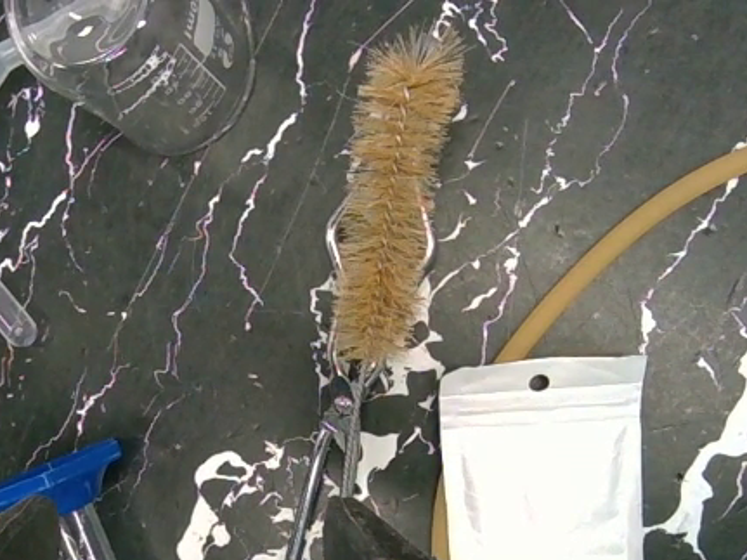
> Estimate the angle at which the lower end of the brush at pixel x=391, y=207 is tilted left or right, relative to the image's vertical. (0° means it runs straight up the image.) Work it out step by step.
Ends: lower x=366, y=367; upper x=418, y=27
Result: Left by 9 degrees
